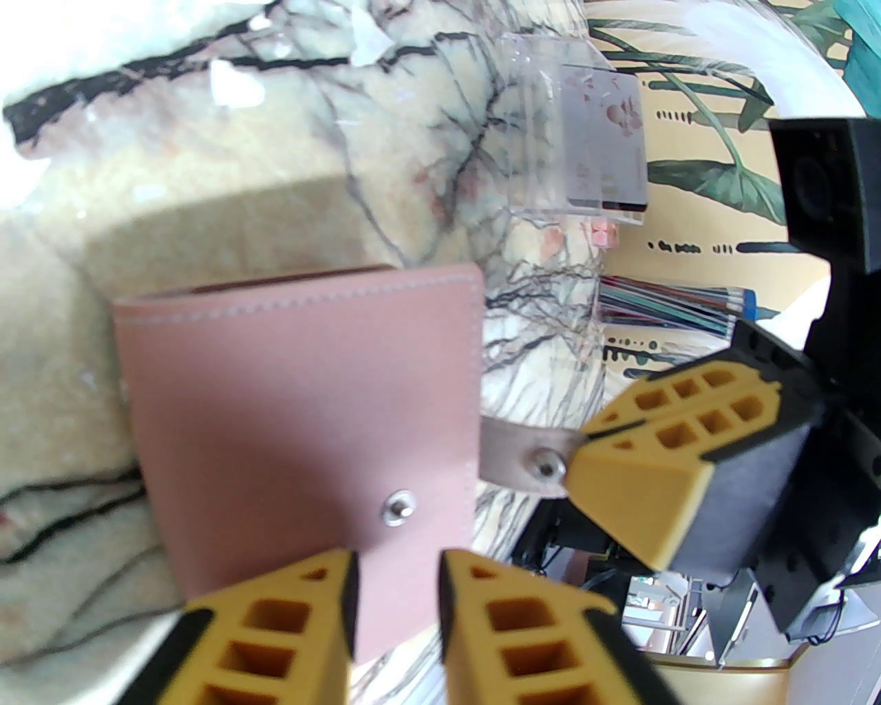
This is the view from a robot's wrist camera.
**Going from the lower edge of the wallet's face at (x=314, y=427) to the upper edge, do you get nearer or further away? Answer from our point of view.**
Nearer

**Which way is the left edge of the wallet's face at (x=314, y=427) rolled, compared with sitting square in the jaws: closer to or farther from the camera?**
Closer

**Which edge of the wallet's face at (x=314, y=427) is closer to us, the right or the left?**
Left

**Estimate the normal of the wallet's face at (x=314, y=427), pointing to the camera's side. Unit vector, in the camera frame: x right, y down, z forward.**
(0.65, 0.22, -0.73)

